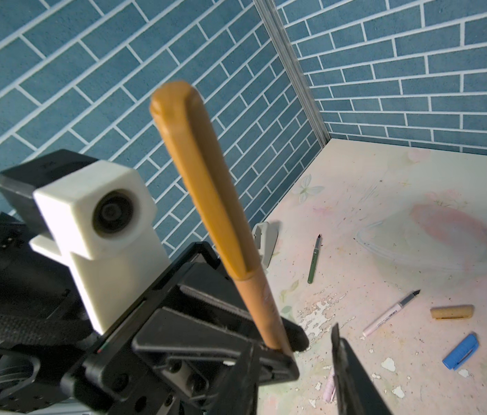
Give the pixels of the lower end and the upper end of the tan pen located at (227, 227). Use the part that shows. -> (283, 360) and (166, 83)
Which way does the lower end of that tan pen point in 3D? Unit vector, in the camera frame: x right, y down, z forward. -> (0.29, 0.80, 0.53)
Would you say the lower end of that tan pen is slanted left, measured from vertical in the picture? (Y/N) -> N
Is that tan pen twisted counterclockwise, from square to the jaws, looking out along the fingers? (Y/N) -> Y
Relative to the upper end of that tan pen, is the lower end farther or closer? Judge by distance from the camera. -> farther
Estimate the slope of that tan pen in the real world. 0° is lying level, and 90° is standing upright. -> 70 deg
